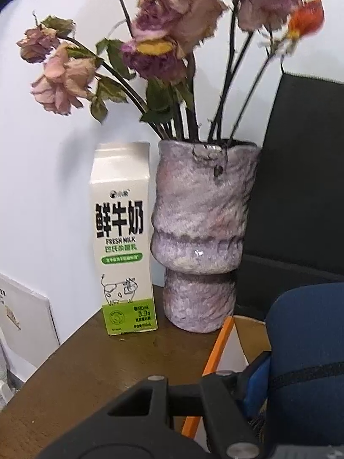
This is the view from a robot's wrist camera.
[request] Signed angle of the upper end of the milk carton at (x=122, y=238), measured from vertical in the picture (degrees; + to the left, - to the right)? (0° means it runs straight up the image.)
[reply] 3
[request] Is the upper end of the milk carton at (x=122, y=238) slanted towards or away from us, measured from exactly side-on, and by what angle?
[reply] 19° towards us
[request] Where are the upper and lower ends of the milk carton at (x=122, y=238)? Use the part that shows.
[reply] (x=123, y=142) and (x=133, y=333)
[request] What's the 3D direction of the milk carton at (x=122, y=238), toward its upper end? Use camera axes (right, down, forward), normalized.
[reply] (-0.01, -0.96, -0.29)
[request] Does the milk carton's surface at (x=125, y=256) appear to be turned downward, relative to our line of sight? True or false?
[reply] True
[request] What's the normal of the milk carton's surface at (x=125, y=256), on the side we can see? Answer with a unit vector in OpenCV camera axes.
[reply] (0.11, 0.31, -0.94)
